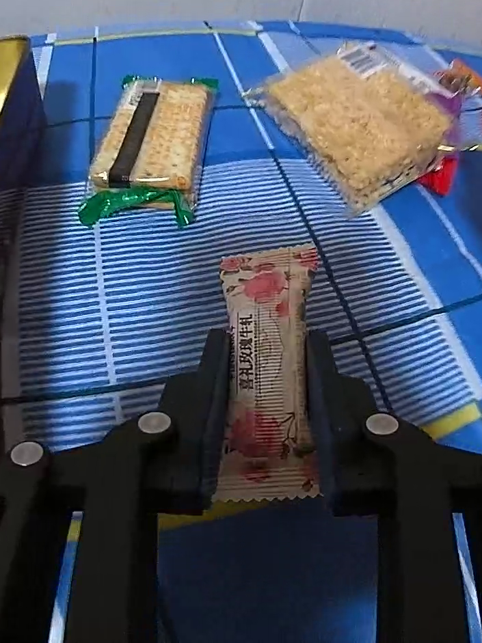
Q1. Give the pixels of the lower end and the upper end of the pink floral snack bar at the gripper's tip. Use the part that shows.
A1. (x=267, y=501) and (x=265, y=243)

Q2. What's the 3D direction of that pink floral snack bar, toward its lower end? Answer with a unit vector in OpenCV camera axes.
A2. [-0.02, 0.95, -0.31]

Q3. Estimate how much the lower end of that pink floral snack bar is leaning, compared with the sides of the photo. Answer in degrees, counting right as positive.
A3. 0

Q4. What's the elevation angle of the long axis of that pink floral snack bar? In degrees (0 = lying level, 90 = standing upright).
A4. 10°

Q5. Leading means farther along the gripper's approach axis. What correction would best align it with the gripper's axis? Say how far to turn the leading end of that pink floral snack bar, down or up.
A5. Turn it 44° down

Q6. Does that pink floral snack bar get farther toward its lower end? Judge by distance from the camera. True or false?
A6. False

